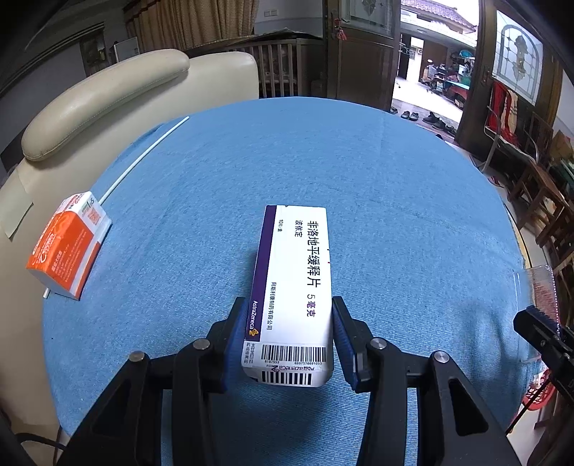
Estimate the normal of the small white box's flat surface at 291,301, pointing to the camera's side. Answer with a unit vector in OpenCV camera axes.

[-0.01, -0.66, -0.75]

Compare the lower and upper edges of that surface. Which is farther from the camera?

The upper edge

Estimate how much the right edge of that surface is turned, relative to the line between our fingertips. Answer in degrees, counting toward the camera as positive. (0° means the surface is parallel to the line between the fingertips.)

1

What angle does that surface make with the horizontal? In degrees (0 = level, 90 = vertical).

2 degrees

